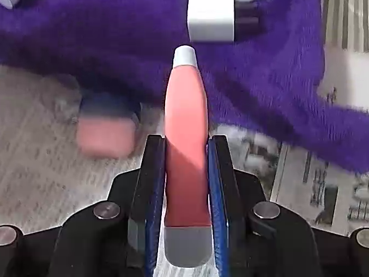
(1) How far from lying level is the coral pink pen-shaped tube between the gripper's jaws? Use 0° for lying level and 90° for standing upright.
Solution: 6 degrees
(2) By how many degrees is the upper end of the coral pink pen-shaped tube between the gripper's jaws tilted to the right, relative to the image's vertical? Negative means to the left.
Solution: -1
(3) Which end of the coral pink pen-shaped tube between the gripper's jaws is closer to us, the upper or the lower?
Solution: the lower end
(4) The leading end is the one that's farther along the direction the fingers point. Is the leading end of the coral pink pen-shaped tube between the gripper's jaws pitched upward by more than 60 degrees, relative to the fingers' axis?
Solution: nope
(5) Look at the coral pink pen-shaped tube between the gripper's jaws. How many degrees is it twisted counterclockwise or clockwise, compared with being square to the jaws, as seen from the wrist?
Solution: counterclockwise by 1 degree
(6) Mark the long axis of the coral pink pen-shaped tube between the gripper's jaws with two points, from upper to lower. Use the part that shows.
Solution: (185, 46) and (189, 267)
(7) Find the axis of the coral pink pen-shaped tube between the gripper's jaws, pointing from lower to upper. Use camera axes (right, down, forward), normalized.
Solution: x=-0.01, y=-0.96, z=0.26
